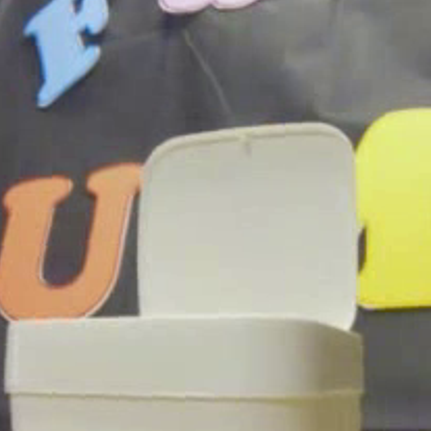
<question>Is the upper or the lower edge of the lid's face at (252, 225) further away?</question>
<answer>Upper</answer>
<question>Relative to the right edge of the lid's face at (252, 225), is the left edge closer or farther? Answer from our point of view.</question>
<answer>Farther</answer>
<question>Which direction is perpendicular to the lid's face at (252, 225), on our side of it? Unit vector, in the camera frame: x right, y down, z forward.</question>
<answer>x=-0.41, y=-0.16, z=-0.90</answer>
